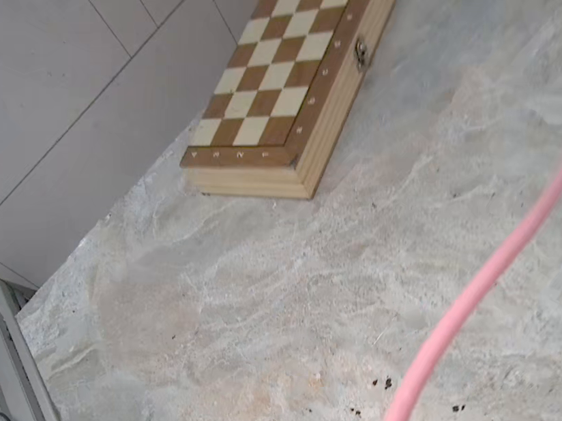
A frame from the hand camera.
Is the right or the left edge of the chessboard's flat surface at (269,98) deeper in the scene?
left
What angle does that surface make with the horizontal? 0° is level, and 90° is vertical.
1 degree
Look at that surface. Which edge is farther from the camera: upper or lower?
upper
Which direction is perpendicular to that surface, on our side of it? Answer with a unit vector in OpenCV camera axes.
(-0.46, -0.63, -0.62)
